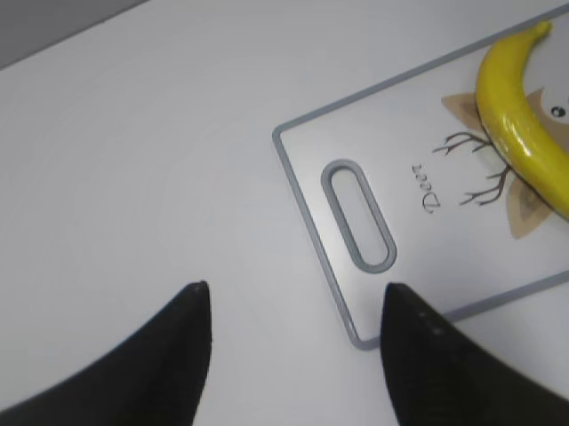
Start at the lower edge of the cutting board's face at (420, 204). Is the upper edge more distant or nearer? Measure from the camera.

More distant.

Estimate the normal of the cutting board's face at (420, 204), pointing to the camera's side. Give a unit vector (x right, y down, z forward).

[-0.16, -0.15, -0.98]

